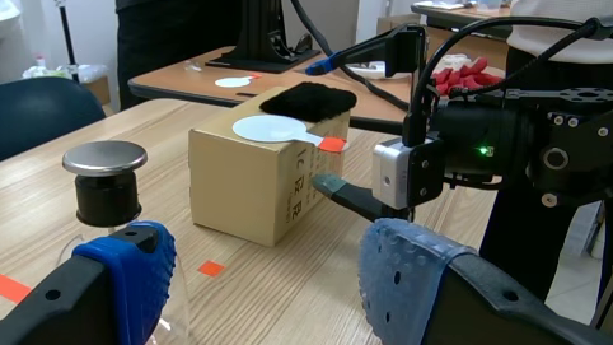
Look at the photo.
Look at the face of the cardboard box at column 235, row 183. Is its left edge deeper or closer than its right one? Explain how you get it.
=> Normal (right, down, forward): x=-0.40, y=0.36, z=-0.84
Result: Deeper
